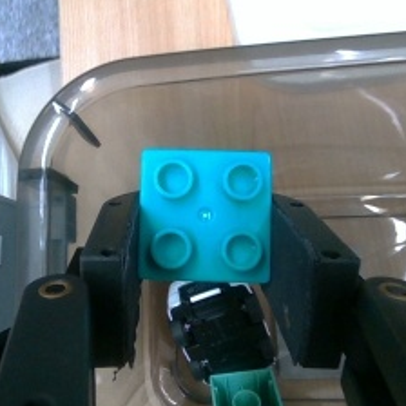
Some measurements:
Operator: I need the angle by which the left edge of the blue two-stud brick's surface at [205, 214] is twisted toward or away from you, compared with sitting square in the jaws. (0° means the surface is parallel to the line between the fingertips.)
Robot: 4° away
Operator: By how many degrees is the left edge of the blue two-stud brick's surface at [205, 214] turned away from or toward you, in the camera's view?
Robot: 3° toward
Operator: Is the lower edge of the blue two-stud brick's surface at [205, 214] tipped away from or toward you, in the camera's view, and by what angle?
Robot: 0°
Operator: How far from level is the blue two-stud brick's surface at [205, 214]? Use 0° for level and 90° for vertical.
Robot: 10°
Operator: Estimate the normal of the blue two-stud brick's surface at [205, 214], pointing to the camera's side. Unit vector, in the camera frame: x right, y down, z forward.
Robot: x=0.05, y=-0.03, z=-1.00
